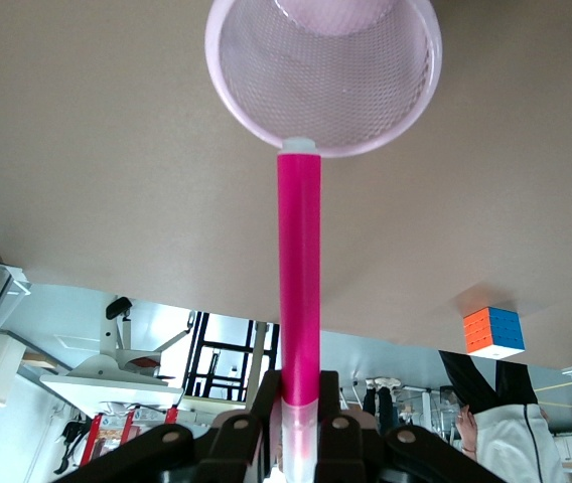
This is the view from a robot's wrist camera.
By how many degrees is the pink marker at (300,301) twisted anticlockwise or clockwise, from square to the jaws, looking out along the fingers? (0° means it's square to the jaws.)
Clockwise by 2 degrees
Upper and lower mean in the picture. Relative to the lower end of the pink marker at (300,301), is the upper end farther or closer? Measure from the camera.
Closer
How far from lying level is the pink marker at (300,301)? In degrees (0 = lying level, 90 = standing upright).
45 degrees
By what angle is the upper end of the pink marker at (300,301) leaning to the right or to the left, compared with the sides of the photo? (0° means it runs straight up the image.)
0 degrees
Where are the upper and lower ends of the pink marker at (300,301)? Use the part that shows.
(298,138) and (301,482)
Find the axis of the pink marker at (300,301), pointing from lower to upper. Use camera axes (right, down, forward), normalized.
x=-0.01, y=-0.97, z=-0.23
